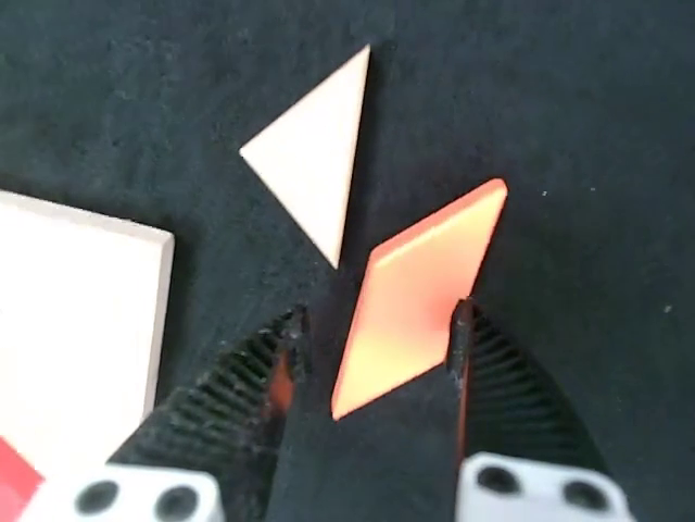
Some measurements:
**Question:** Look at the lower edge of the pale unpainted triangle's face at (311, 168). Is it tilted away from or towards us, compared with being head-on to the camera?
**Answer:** Away.

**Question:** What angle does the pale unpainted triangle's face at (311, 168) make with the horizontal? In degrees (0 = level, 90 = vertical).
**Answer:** 4 degrees.

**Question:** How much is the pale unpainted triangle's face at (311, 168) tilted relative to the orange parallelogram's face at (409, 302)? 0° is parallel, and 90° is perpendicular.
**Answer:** 6 degrees.

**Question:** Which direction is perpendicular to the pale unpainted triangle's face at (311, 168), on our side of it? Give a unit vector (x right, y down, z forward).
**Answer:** x=-0.05, y=0.37, z=-0.93

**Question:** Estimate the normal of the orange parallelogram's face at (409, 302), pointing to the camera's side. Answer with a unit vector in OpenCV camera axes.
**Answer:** x=0.05, y=0.42, z=-0.91

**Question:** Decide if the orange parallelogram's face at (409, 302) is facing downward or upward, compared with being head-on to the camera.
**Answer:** Down.

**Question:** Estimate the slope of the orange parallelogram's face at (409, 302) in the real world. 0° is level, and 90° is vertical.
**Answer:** 3 degrees.

